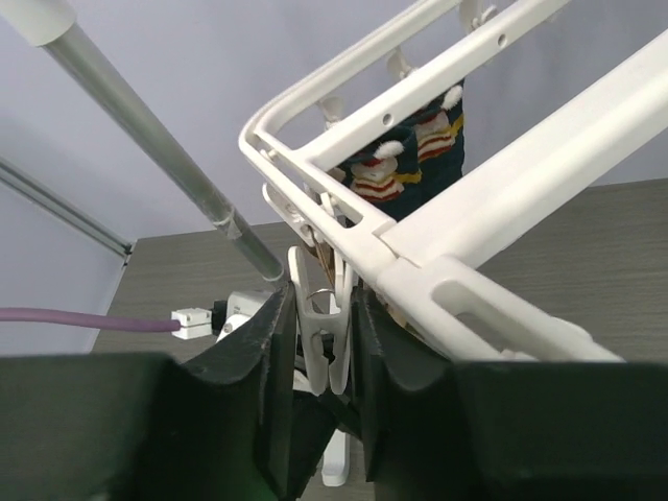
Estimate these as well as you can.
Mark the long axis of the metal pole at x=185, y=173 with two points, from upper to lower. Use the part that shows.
x=58, y=34 and x=283, y=280
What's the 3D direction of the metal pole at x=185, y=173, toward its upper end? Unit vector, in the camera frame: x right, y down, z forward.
(-0.30, -0.50, -0.81)
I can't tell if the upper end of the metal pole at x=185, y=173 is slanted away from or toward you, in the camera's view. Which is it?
Toward me.
